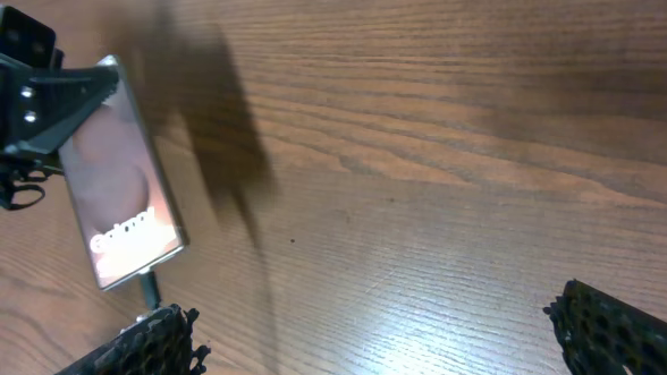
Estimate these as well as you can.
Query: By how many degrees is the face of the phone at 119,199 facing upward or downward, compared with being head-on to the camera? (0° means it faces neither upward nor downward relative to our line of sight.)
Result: Up by 9 deg
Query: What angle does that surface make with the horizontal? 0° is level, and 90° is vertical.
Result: 15 deg
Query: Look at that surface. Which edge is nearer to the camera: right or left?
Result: Right
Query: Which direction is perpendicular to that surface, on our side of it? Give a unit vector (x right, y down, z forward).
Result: x=-0.25, y=-0.14, z=-0.96
